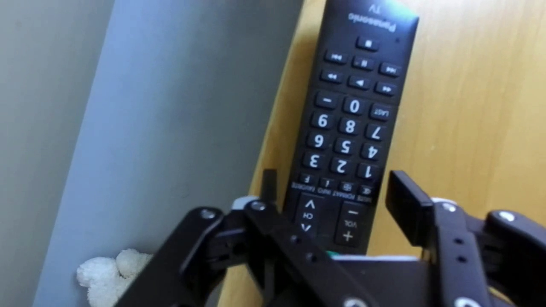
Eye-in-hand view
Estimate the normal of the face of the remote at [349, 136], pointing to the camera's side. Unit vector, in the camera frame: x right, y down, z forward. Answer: [0.06, 0.04, -1.00]
